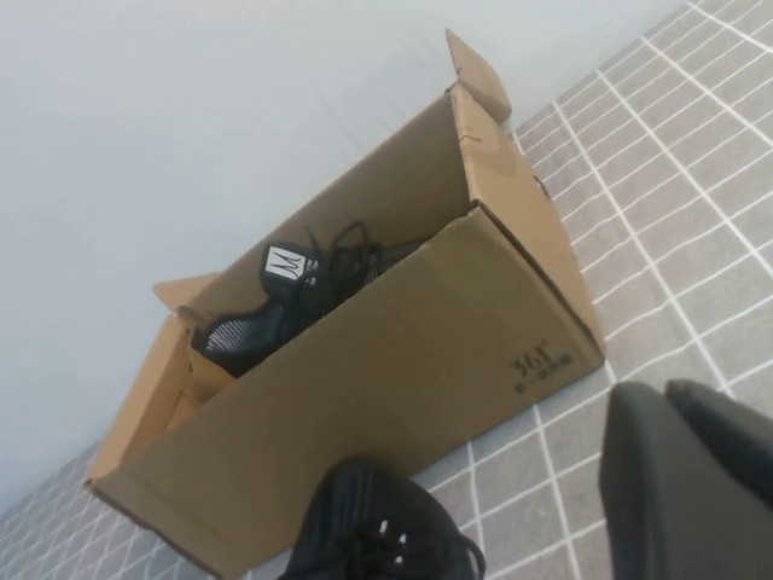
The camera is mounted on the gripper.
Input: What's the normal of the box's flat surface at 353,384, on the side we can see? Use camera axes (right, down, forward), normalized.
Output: (0.01, 0.55, -0.84)
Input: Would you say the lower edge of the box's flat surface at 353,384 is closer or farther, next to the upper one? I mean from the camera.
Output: farther
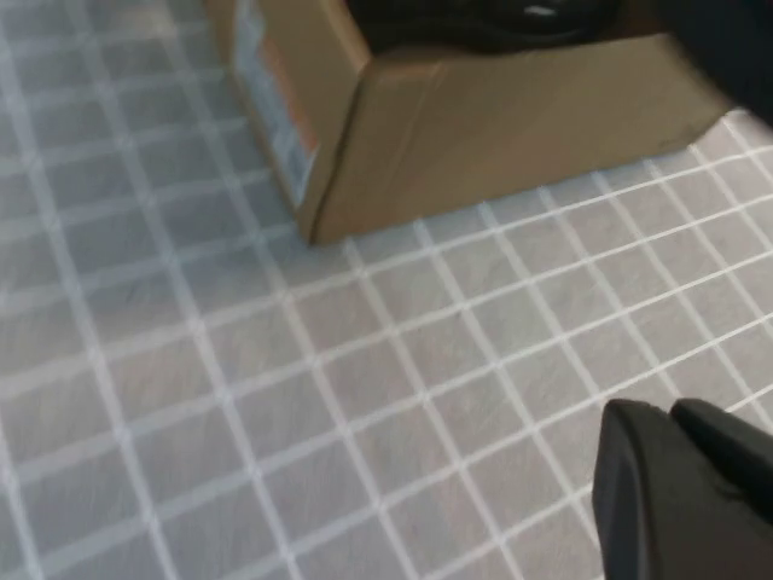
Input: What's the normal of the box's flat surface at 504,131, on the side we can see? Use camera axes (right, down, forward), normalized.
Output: (0.41, 0.85, -0.33)
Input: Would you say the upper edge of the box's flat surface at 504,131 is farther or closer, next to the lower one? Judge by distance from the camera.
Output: closer
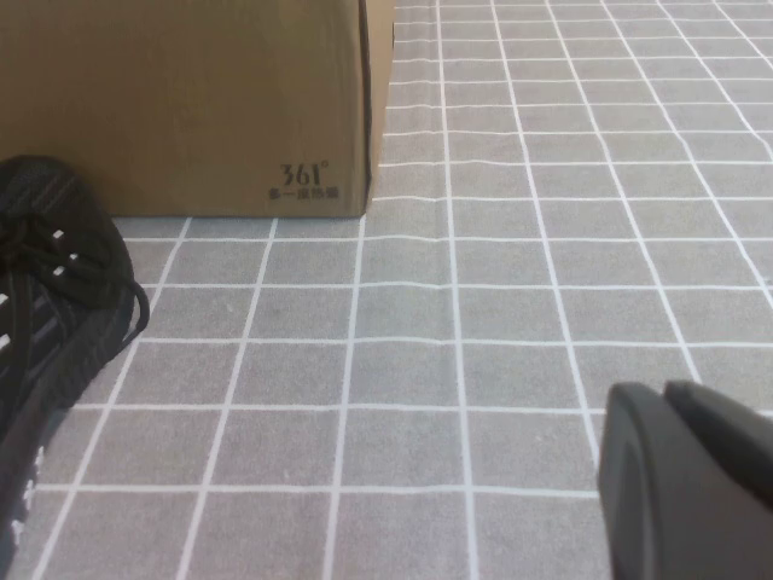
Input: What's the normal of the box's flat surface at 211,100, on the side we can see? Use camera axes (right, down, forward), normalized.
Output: (-0.04, 0.68, -0.73)
